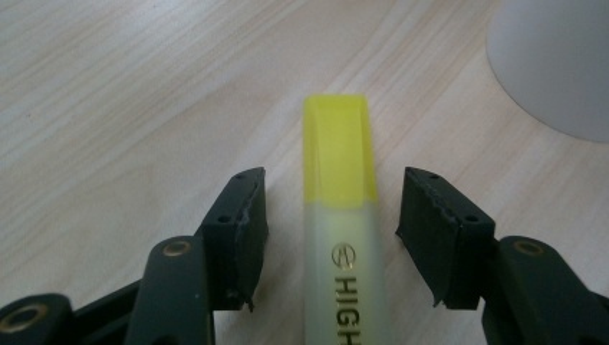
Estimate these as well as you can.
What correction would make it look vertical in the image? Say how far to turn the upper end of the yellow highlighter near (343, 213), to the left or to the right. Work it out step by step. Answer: Ends: upper (337, 93); lower (349, 344)
Result: turn it 3° to the right
